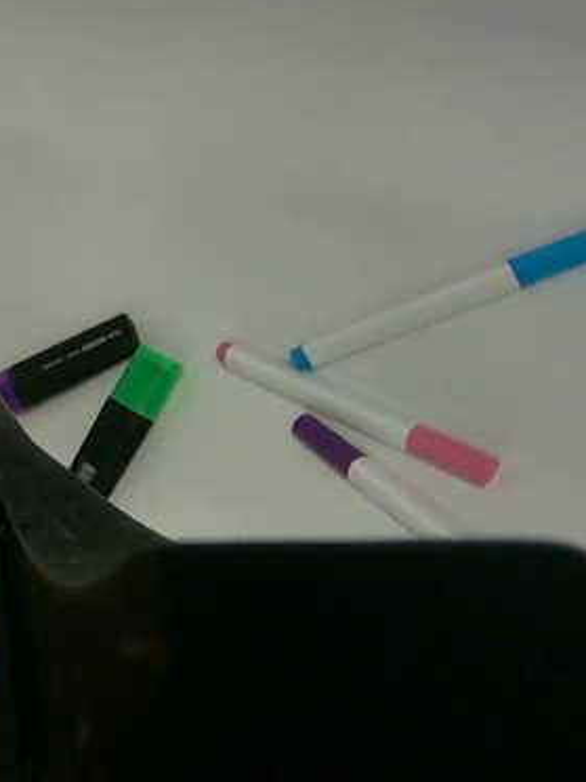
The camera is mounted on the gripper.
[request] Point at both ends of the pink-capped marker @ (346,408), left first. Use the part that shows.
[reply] (216,350) and (495,476)
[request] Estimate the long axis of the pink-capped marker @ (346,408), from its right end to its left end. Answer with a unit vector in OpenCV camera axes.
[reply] x=-0.83, y=-0.39, z=0.41
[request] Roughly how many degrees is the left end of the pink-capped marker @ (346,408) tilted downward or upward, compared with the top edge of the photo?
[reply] Up by 24 deg.
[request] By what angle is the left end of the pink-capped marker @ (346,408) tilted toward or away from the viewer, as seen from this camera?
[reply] Away by 21 deg.
